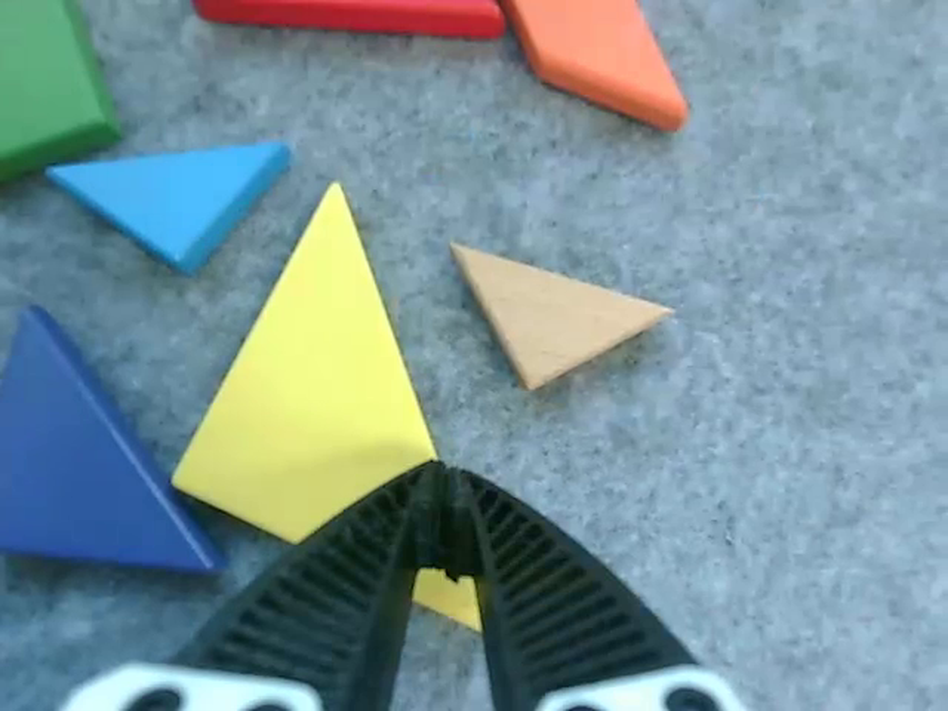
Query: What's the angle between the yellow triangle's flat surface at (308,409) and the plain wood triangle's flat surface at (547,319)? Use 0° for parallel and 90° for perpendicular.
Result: 1°
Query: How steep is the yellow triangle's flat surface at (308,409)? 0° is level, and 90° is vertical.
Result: 1°
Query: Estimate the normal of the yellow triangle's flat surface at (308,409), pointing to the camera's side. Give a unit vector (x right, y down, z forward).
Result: x=0.01, y=-0.15, z=-0.99
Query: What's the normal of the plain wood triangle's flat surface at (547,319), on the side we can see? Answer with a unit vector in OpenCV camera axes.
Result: x=0.01, y=-0.16, z=-0.99
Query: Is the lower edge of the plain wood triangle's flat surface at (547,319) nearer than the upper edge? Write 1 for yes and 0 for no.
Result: 1
